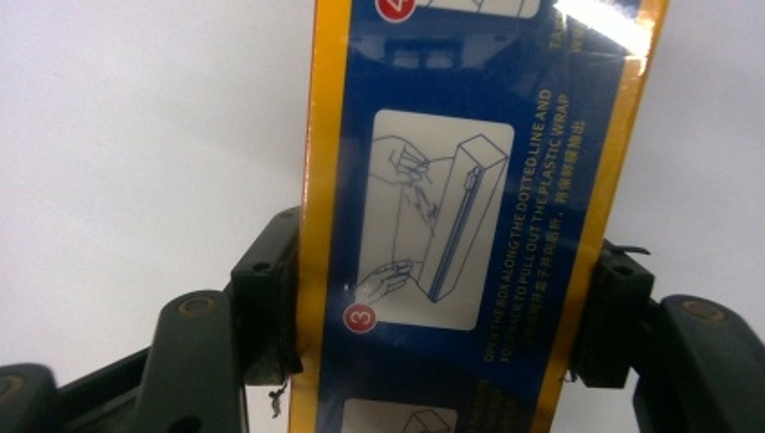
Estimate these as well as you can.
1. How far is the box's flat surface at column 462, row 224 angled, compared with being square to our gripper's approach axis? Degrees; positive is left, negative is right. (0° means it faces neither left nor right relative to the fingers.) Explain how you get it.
Normal (right, down, forward): (-0.03, 0.26, -0.96)
Fingers: (-0.01, -0.31, 0.95)
Result: 2
